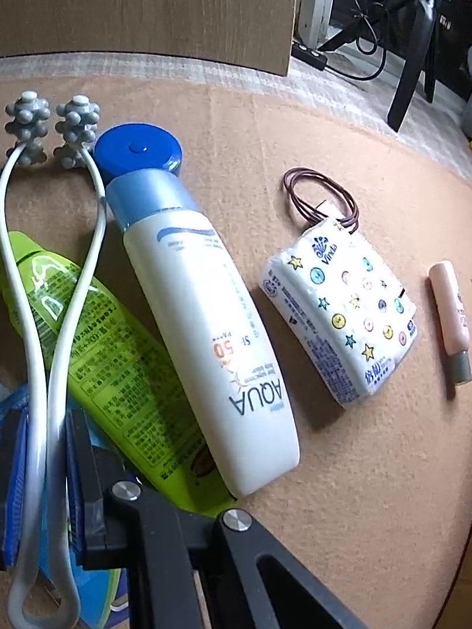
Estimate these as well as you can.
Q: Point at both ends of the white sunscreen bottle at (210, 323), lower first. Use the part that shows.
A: (266, 487) and (130, 169)
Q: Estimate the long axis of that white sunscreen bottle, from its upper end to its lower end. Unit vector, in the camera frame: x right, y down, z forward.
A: (0.42, 0.88, -0.21)
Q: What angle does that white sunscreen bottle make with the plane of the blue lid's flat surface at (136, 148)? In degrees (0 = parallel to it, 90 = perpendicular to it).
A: 0 degrees.
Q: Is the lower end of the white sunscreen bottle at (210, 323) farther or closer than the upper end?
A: Closer.
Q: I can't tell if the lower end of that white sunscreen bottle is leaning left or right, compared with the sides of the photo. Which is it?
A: Right.
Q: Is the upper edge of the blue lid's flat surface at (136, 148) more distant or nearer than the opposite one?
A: More distant.
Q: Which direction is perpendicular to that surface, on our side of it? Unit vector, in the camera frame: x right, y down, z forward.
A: (0.30, -0.34, -0.89)
